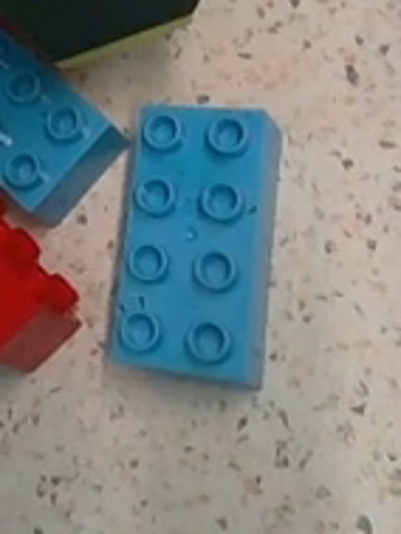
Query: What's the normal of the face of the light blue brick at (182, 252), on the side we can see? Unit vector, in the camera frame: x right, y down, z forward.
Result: (-0.24, -0.15, -0.96)
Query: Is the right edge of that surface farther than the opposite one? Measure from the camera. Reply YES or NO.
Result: NO
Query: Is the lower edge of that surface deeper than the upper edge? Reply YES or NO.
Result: NO
